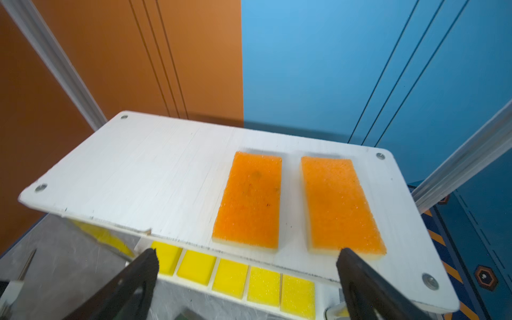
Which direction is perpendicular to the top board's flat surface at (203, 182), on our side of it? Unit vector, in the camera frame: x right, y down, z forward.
x=0.02, y=-0.69, z=-0.72
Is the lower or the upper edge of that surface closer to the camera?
the lower edge
